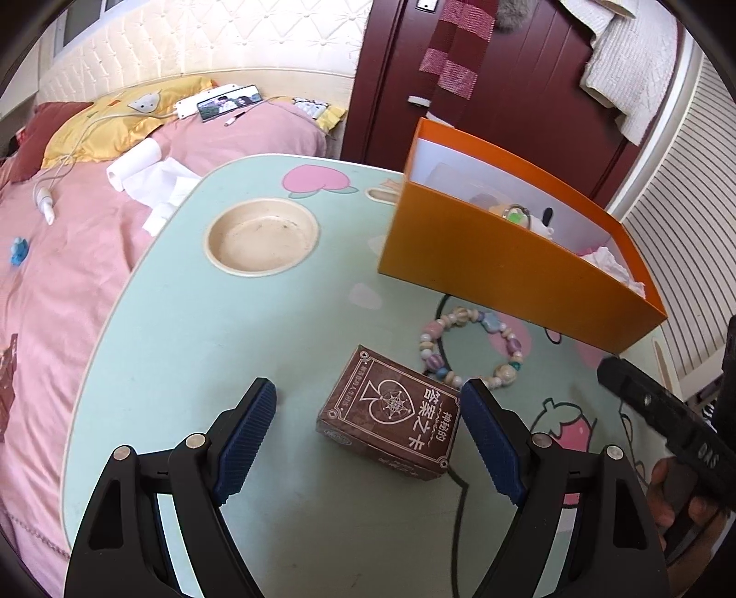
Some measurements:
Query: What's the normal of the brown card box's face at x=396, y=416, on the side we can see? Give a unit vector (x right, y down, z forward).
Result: [0.19, -0.59, -0.78]
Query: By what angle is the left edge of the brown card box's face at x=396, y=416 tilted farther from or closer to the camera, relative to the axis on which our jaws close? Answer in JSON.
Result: {"direction": "closer", "degrees": 10}
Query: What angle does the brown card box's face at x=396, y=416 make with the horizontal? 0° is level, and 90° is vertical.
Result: 1 deg
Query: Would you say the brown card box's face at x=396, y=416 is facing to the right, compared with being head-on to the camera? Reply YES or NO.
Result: YES
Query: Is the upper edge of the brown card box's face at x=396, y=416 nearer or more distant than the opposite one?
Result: more distant
